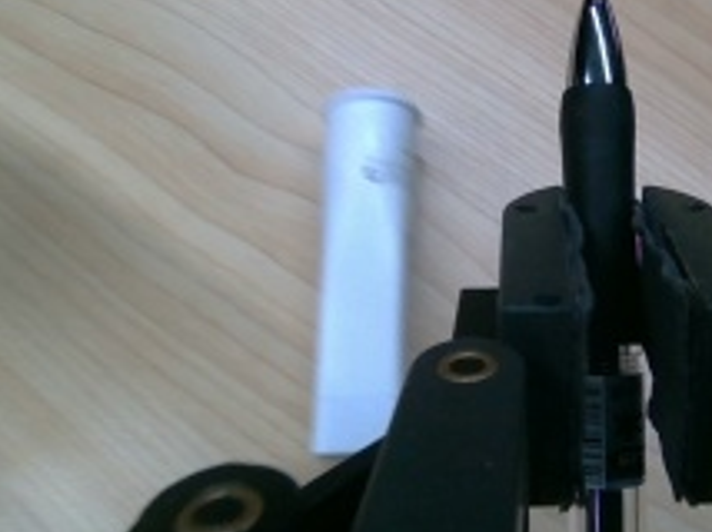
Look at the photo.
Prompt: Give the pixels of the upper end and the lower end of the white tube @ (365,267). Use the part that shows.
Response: (375,90) and (355,453)

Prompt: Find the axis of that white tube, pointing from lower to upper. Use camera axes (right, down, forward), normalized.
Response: x=0.05, y=-0.96, z=0.26

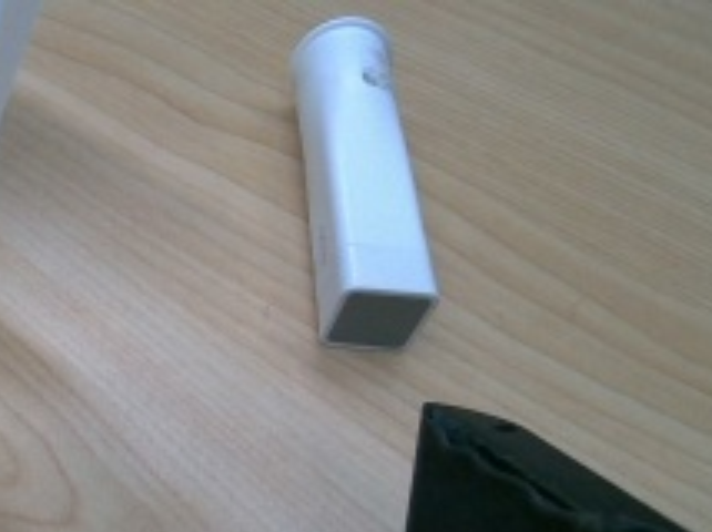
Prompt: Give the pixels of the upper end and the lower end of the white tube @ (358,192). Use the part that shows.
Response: (331,22) and (383,349)

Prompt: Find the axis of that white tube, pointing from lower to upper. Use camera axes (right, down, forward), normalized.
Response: x=-0.13, y=-0.77, z=0.62

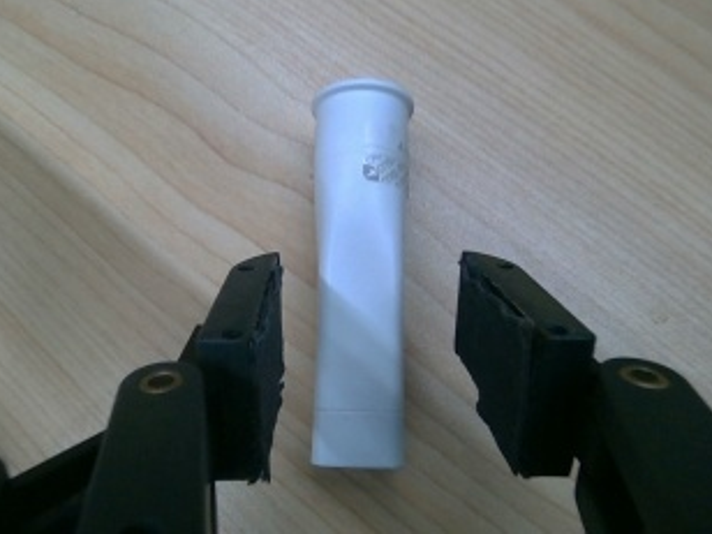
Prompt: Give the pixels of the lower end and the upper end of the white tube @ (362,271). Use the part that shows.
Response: (361,467) and (363,79)

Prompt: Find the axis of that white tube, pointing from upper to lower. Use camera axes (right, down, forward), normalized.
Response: x=-0.01, y=0.99, z=-0.16

